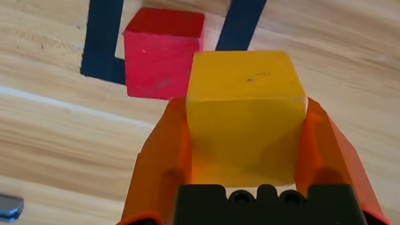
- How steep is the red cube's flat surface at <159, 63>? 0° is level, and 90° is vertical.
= 1°
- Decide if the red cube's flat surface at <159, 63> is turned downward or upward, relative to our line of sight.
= Down
